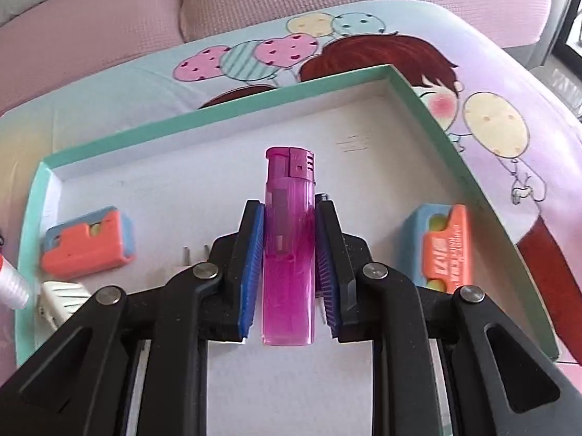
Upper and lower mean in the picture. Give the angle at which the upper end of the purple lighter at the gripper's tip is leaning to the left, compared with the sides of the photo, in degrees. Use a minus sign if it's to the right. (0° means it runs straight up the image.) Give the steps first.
Ends: upper x=286, y=147; lower x=289, y=345
Result: 1
